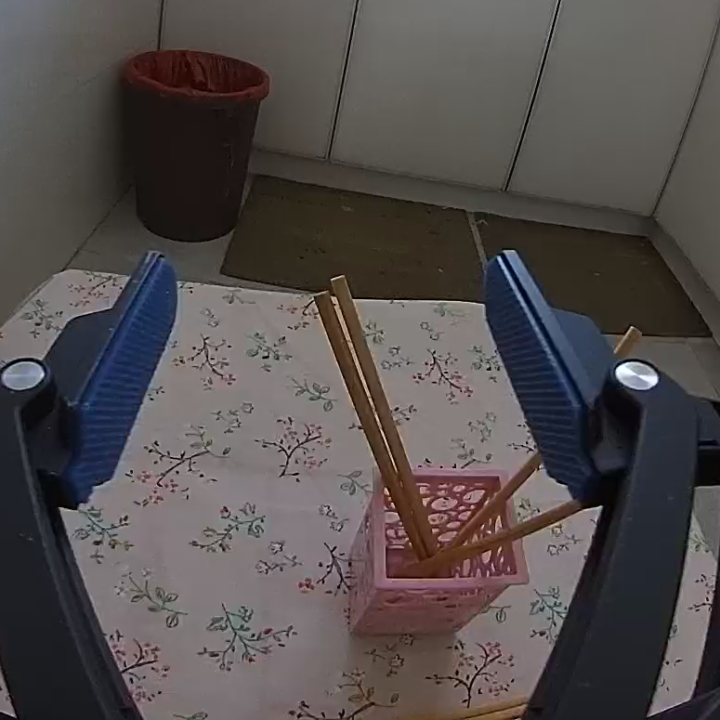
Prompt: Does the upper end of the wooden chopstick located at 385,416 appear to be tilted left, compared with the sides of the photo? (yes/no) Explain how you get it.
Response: Ends: upper 336,276; lower 435,553
Result: Yes

